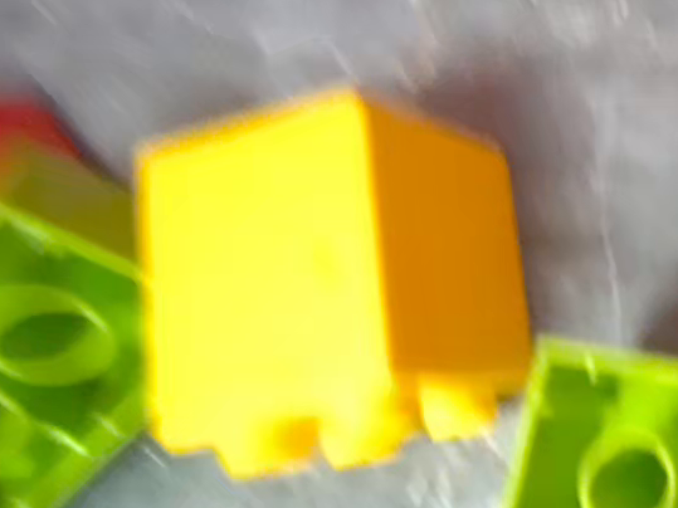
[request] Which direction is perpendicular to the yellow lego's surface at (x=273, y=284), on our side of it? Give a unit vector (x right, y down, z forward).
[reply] [-0.66, -0.15, -0.74]
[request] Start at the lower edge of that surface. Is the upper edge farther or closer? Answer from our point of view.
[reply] farther
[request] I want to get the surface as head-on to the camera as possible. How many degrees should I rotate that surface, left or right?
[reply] turn it 44° right
